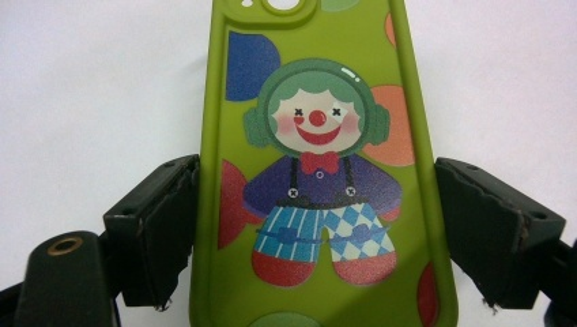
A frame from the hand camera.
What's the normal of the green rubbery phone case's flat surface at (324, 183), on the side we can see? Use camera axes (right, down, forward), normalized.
[0.01, -0.31, -0.95]
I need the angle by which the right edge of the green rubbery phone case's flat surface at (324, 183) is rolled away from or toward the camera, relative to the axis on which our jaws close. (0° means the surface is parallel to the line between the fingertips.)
1° away
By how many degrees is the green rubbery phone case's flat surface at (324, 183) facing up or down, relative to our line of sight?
14° up
